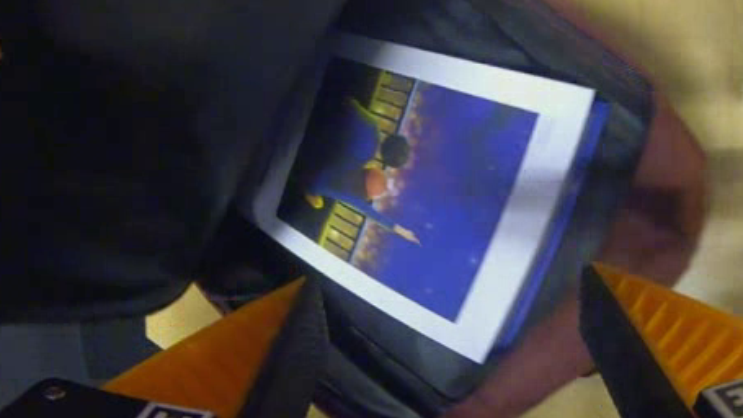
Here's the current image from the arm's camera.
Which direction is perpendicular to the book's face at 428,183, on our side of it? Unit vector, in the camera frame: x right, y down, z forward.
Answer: (-0.63, 0.08, -0.78)
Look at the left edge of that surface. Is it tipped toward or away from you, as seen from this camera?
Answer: Away from me
